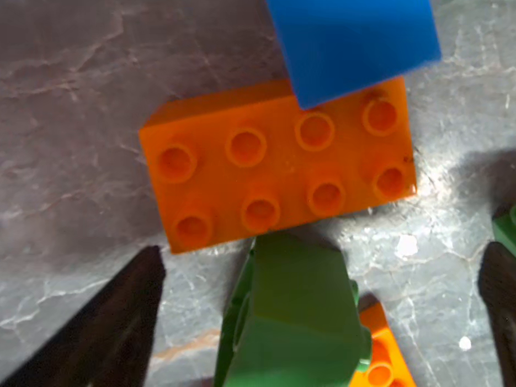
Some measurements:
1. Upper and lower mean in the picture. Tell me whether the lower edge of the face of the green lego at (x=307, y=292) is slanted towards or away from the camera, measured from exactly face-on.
towards
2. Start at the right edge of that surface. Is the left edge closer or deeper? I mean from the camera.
closer
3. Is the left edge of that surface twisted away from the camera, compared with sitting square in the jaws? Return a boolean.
false
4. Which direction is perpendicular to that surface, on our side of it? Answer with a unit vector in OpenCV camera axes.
(0.28, -0.81, -0.52)
